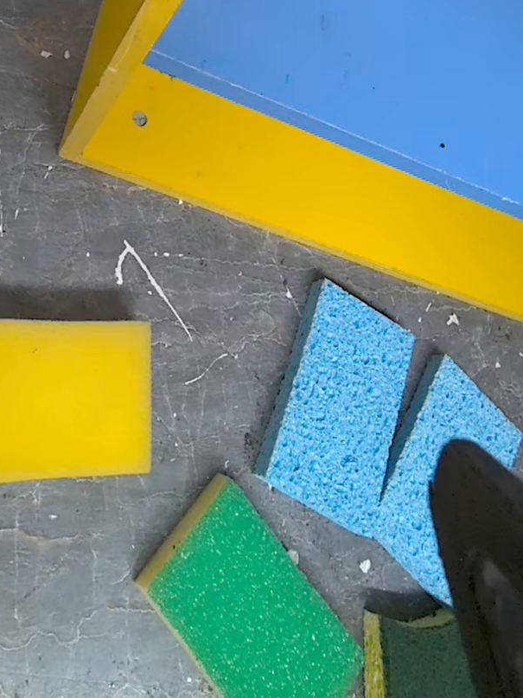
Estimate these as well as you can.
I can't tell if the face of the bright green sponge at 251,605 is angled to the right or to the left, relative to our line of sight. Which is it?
To the right.
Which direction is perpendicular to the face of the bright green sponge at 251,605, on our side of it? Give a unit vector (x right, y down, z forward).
[0.50, -0.07, -0.86]
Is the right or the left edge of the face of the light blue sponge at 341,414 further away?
The right edge.
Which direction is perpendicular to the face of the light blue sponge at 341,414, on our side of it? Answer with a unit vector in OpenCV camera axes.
[0.49, -0.05, -0.87]
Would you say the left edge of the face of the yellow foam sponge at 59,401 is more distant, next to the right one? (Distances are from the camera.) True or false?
False.
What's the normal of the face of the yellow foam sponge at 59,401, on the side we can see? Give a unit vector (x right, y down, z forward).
[0.50, -0.03, -0.86]
